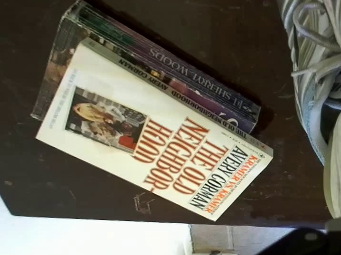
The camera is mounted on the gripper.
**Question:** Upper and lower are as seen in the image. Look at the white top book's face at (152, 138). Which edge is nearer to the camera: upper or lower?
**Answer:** Upper

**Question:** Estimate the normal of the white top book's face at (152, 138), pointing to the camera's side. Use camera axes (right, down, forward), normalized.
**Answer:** x=-0.23, y=0.52, z=-0.82

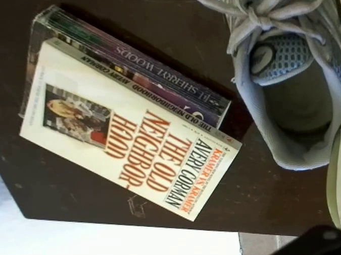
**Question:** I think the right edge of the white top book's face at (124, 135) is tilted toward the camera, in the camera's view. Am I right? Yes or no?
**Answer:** Yes

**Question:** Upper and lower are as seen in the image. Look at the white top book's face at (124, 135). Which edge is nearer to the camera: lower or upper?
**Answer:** Upper

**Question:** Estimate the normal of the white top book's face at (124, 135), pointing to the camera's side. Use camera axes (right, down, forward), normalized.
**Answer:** x=-0.38, y=0.46, z=-0.80

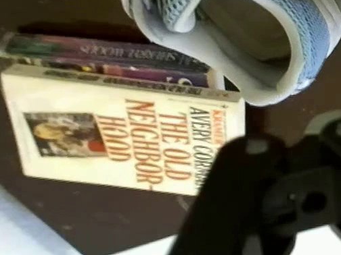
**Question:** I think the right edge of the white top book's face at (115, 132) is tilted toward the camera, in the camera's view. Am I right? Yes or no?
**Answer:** Yes

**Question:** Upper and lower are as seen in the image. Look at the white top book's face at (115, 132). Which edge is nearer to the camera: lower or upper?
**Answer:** Upper

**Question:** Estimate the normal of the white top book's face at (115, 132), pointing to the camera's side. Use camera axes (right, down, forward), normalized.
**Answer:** x=-0.38, y=0.62, z=-0.69

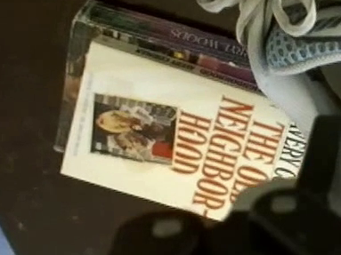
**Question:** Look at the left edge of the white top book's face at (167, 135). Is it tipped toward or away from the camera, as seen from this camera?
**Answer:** Away

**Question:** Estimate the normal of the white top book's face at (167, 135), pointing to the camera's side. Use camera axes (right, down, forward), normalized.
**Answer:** x=-0.30, y=0.44, z=-0.85

